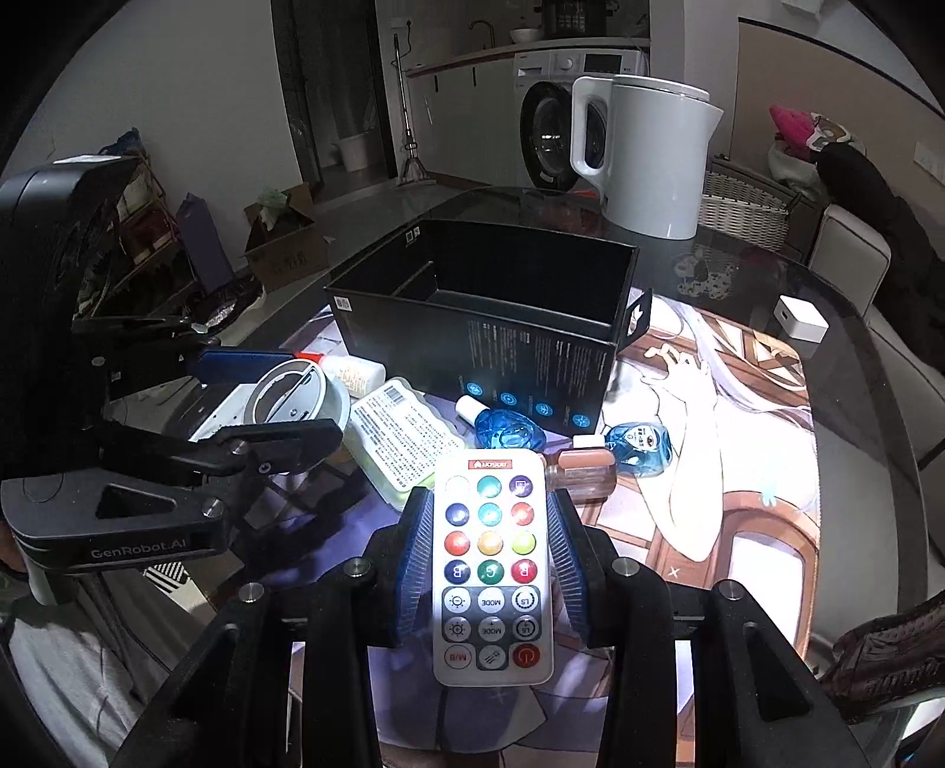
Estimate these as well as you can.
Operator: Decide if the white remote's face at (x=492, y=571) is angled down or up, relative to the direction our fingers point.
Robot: up
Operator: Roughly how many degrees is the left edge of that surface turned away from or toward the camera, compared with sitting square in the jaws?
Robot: toward by 2 degrees
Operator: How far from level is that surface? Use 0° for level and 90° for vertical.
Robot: 12 degrees
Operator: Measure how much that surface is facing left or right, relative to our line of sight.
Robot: right by 3 degrees
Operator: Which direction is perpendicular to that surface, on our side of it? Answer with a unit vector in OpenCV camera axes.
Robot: [0.00, -0.56, -0.83]
